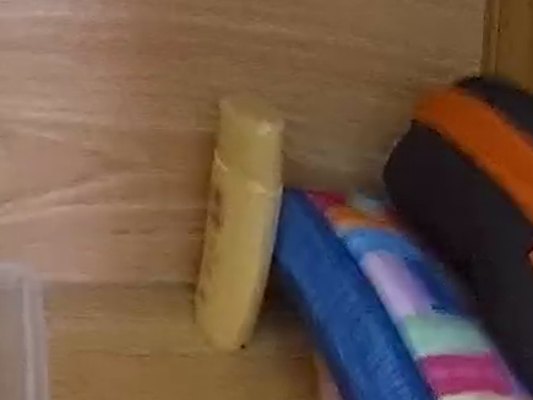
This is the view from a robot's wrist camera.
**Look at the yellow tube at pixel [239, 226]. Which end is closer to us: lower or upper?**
The upper end

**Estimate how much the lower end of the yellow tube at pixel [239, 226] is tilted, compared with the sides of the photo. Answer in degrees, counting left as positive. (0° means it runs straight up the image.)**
8

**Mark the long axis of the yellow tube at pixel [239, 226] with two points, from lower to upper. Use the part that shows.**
[217, 349] and [251, 103]

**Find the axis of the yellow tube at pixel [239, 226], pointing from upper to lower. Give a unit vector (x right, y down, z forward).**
[-0.18, 0.90, 0.39]

